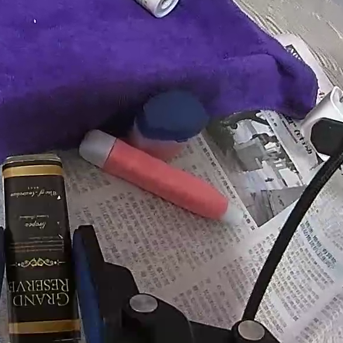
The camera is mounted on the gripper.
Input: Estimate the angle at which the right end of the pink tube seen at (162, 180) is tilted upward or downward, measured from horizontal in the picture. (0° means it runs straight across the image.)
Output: 26 degrees down
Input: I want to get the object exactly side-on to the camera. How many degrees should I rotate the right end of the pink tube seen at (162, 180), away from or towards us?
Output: turn it 15 degrees towards us
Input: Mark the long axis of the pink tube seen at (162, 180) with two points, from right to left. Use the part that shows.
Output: (242, 219) and (82, 141)
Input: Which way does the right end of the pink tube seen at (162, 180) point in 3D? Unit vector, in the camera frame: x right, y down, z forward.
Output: x=0.87, y=0.42, z=0.25
